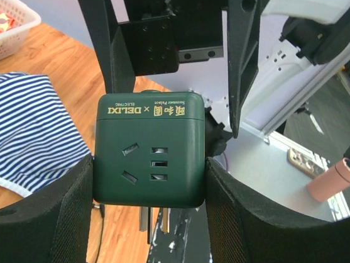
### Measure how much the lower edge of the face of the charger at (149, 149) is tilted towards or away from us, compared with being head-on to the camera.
Towards by 2 degrees

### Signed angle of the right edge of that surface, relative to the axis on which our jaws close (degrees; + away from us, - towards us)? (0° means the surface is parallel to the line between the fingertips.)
-10

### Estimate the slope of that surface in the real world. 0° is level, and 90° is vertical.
52 degrees

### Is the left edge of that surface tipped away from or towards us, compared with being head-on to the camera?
Away

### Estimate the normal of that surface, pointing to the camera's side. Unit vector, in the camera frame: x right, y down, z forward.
x=-0.10, y=-0.10, z=-0.99

